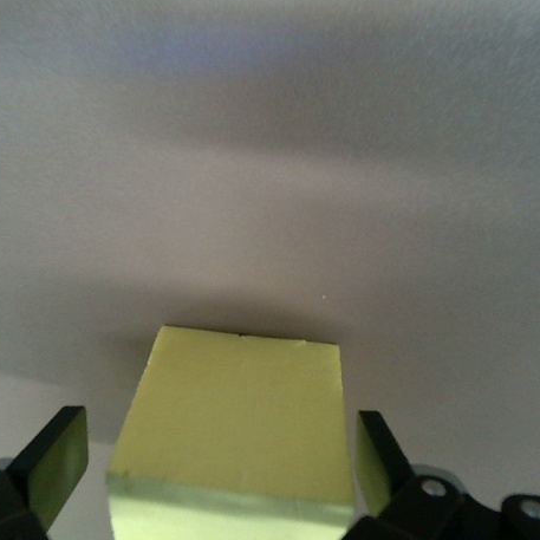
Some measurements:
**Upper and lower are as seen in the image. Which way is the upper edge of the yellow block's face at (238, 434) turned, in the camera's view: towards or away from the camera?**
Away

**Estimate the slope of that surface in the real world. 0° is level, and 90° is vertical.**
88 deg

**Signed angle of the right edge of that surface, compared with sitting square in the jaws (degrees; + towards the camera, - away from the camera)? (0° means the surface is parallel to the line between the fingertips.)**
-4

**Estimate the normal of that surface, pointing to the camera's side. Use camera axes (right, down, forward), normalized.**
x=0.08, y=-0.83, z=-0.55

